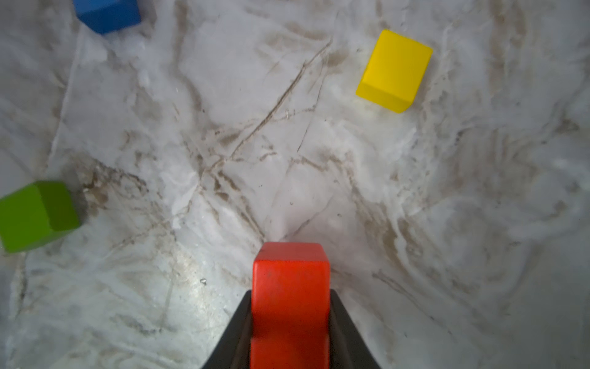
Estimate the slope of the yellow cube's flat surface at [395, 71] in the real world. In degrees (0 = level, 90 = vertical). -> 1°
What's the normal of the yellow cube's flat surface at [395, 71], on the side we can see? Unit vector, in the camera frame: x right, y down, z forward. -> (-0.04, -0.03, -1.00)
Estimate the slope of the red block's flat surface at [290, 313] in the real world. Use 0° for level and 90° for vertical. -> 2°
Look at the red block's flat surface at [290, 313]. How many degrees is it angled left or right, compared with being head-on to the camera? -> 0°
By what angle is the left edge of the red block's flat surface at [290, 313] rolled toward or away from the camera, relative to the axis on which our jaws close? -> 1° away
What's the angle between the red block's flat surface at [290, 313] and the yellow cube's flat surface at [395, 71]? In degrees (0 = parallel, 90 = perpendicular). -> 4°
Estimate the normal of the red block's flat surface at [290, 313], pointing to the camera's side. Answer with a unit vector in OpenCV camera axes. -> (0.02, -0.05, -1.00)
